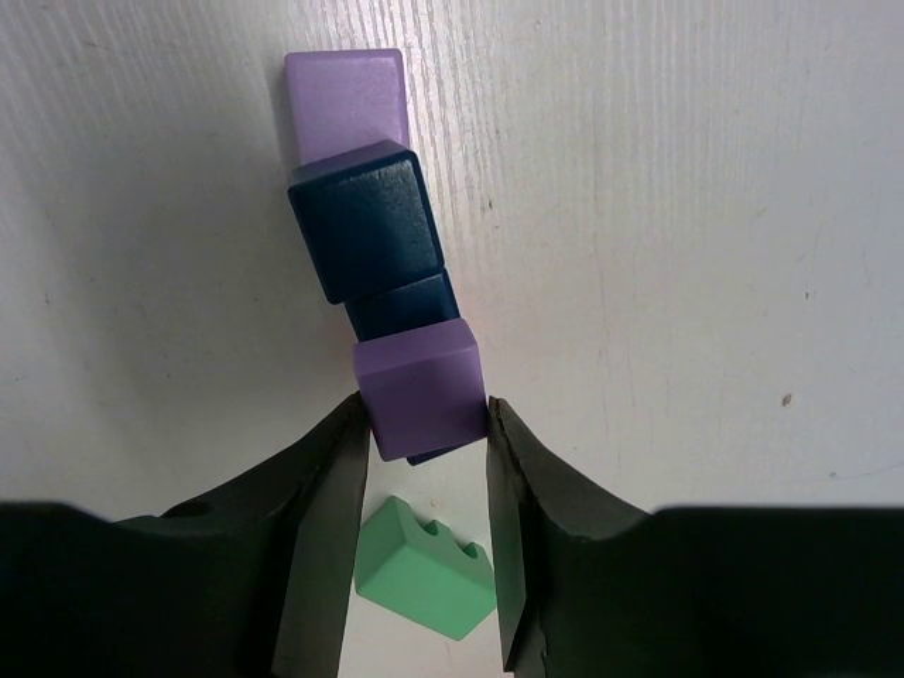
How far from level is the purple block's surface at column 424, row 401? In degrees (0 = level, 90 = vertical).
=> 7 degrees.
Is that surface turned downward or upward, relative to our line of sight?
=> Down.
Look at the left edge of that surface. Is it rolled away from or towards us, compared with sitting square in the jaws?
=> Towards.
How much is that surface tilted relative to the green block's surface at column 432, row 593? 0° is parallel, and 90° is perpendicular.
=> 9 degrees.
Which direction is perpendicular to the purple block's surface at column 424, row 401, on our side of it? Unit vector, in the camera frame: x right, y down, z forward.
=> x=0.20, y=0.50, z=-0.84
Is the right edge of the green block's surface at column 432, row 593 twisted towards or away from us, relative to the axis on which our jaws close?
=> Away.
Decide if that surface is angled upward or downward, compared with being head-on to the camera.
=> Down.
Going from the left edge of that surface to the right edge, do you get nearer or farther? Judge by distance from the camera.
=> Farther.
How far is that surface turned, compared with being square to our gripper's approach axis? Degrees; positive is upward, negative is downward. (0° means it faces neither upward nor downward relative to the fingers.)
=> 28
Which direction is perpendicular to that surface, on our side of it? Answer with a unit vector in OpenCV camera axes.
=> x=0.24, y=0.37, z=-0.90
